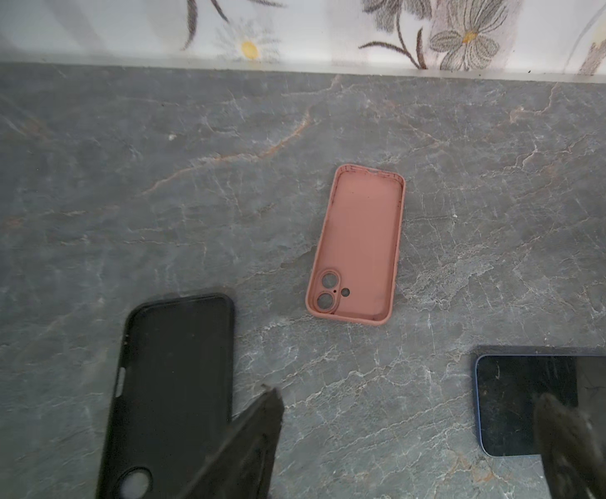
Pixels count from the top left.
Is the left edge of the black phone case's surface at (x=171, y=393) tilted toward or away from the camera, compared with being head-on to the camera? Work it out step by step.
Normal (right, down, forward): x=-0.20, y=-0.35, z=-0.91
Result: Away from the camera.
